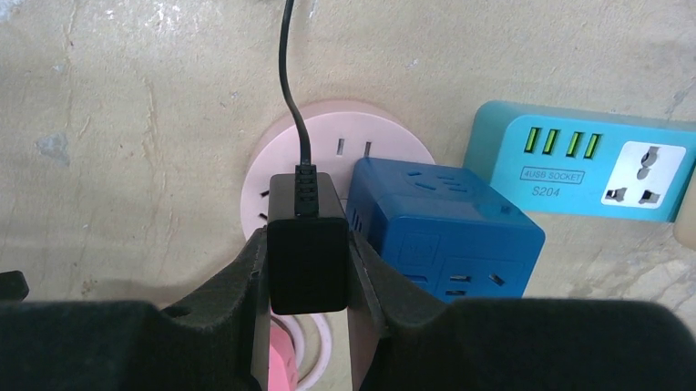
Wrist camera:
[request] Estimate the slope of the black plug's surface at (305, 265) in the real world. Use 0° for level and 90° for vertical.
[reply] 11 degrees.
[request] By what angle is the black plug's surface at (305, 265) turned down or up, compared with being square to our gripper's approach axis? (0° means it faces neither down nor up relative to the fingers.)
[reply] 36 degrees up.
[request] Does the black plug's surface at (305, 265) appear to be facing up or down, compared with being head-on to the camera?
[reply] Down.
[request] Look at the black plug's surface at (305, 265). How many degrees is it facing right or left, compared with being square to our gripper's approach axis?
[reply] 3 degrees right.
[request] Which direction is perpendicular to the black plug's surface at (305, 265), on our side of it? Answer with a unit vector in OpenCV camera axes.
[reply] (0.12, 0.23, -0.97)
